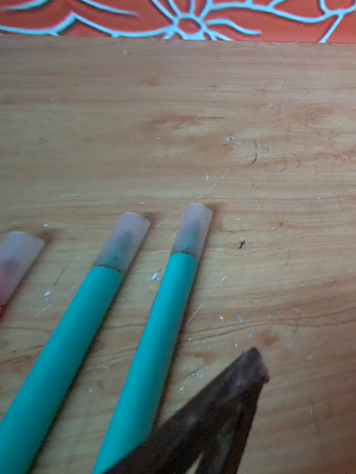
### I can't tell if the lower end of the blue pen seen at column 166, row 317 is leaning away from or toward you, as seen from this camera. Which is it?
toward

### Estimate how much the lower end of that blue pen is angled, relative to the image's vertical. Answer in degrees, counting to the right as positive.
-18

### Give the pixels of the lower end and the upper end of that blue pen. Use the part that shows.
column 117, row 470 and column 202, row 204

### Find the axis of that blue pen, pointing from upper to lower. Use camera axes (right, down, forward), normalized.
x=-0.22, y=0.81, z=-0.55

